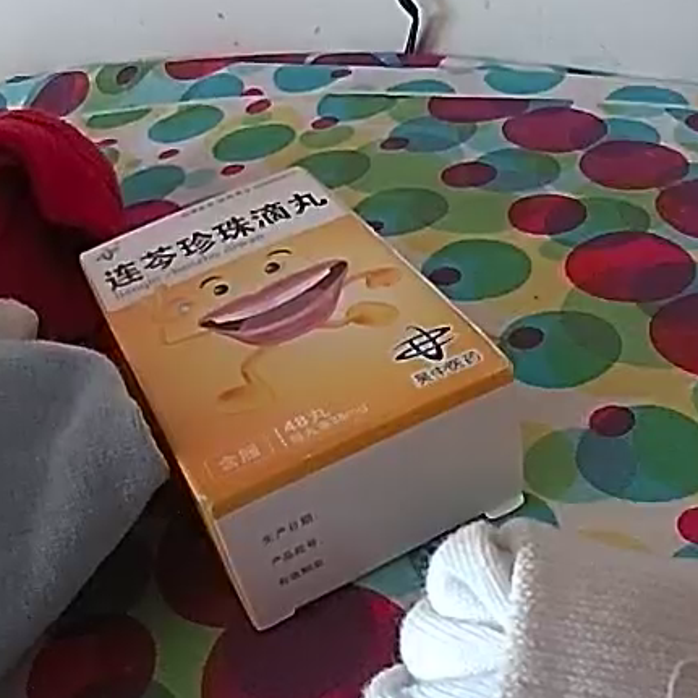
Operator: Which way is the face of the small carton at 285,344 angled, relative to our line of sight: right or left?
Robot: Left
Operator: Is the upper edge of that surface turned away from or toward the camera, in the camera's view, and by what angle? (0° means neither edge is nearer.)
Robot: Away by 53°
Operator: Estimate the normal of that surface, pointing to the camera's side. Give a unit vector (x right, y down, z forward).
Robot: x=-0.16, y=-0.78, z=-0.60
